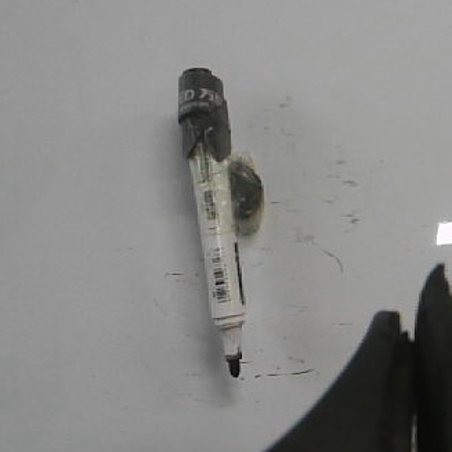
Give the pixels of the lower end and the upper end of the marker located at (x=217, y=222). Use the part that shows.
(x=235, y=376) and (x=197, y=68)
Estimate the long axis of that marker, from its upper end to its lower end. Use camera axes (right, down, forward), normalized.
[0.12, 0.99, -0.04]
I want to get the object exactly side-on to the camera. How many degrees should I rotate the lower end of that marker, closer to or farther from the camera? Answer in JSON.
{"turn": "farther", "degrees": 3}
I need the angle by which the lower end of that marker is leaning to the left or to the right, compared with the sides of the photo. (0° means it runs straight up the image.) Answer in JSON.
{"direction": "right", "degrees": 7}
